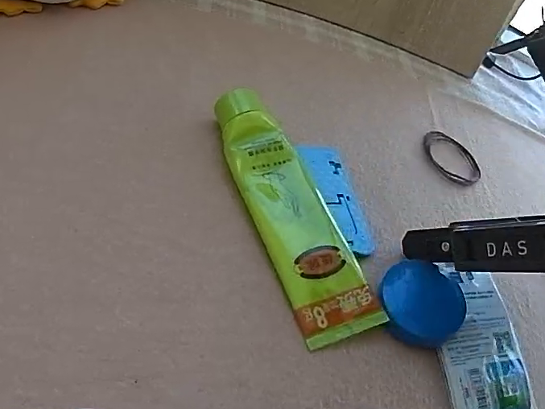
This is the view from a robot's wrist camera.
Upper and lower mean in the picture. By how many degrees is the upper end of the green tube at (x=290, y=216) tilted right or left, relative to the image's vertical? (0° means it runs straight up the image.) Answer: 28 deg left.
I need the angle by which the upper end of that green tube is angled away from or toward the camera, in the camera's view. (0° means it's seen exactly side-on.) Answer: 22 deg away.
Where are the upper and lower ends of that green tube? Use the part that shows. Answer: (x=223, y=94) and (x=353, y=341)
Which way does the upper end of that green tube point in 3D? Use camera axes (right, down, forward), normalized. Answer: [-0.43, -0.82, 0.38]
